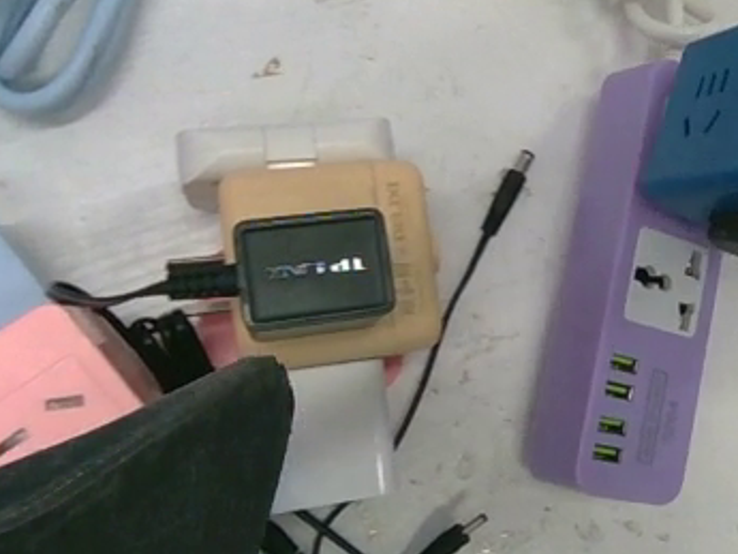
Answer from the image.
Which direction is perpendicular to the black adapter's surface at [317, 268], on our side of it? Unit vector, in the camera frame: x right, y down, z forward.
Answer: (0.09, -0.13, -0.99)
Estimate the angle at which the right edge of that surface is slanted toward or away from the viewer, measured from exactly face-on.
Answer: 2° away from the viewer
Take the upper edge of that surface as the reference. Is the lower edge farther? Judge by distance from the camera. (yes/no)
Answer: no
